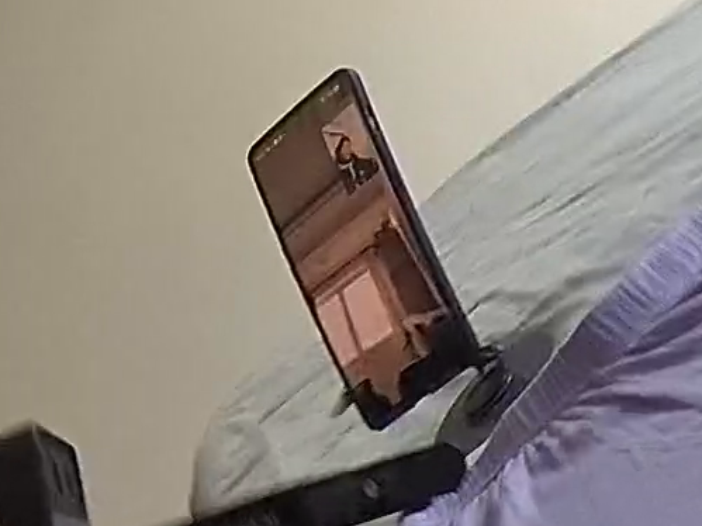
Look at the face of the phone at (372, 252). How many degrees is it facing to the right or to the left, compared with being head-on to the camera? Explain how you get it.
Normal (right, down, forward): (-0.56, 0.07, -0.83)
Result: 33 degrees to the left
